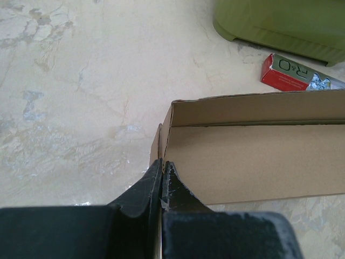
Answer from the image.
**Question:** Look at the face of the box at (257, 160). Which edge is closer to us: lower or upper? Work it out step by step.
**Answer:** Normal (right, down, forward): (0.15, -0.32, -0.94)
Result: Lower

